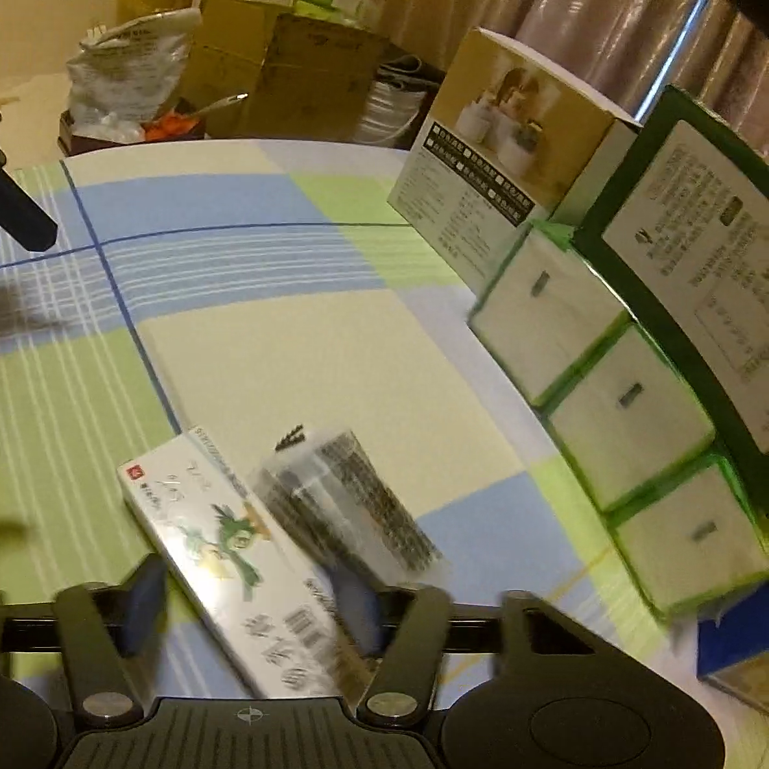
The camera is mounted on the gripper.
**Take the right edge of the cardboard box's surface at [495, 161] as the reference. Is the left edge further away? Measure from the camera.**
yes

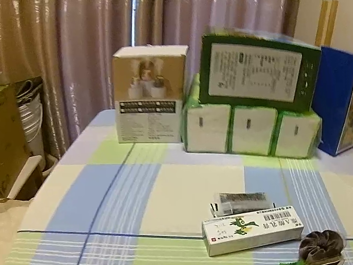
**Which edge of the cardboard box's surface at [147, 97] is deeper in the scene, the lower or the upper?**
lower

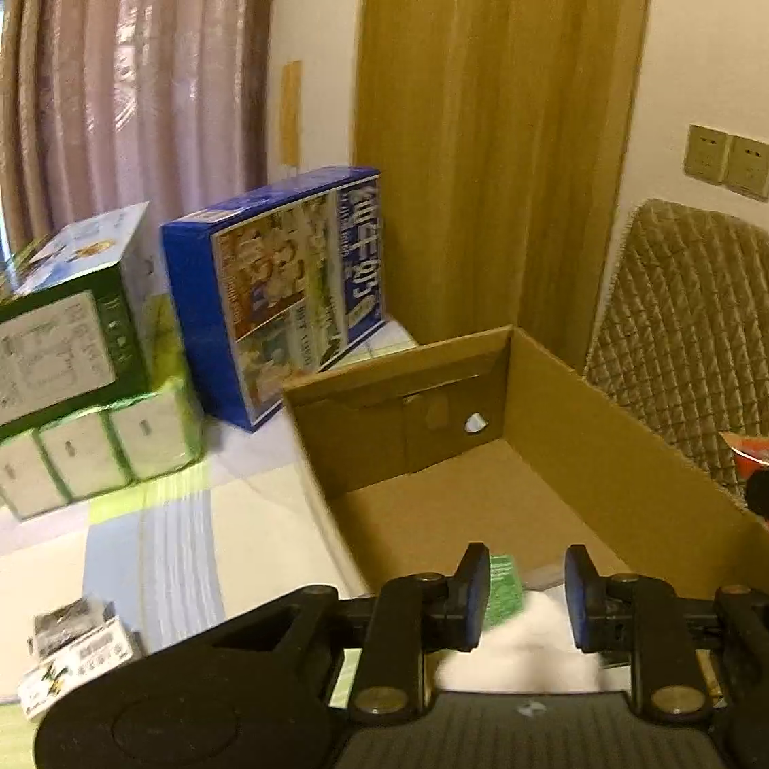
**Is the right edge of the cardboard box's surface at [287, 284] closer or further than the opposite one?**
further

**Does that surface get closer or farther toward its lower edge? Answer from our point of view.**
farther

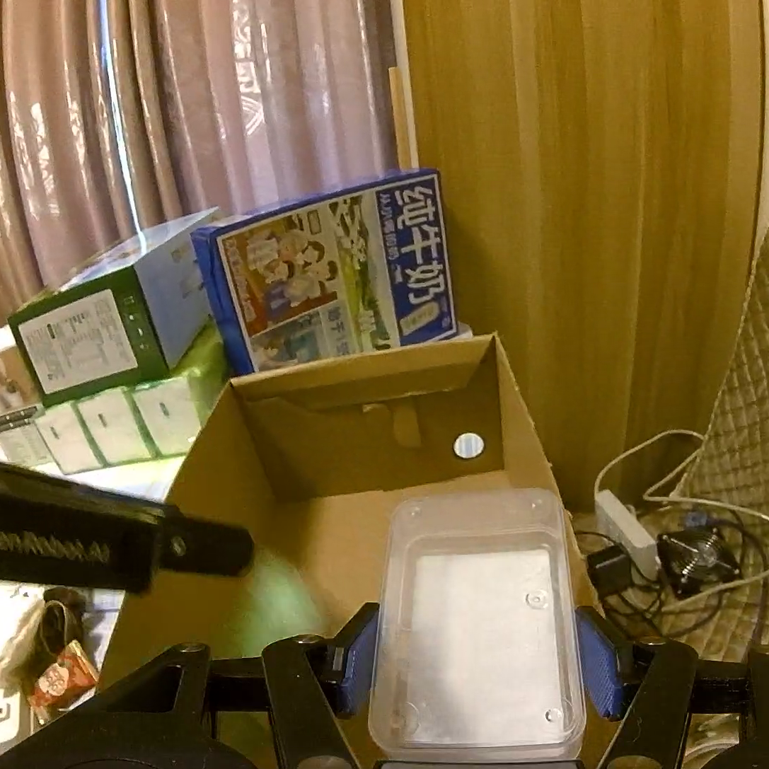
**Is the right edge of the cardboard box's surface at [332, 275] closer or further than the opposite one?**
further

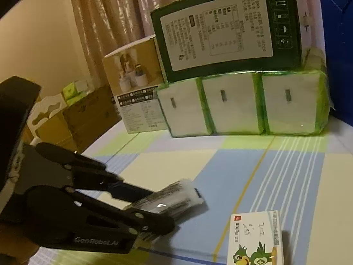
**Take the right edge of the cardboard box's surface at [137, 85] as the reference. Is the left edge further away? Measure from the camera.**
yes

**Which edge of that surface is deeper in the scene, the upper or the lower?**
lower

